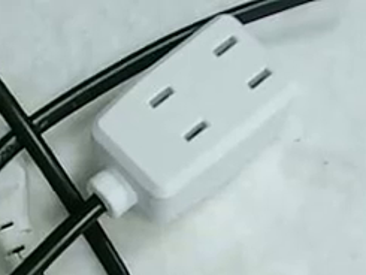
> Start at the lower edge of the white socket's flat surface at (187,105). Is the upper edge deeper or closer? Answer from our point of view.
Deeper.
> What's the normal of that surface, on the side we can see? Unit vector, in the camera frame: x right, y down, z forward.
[0.00, -0.48, -0.88]
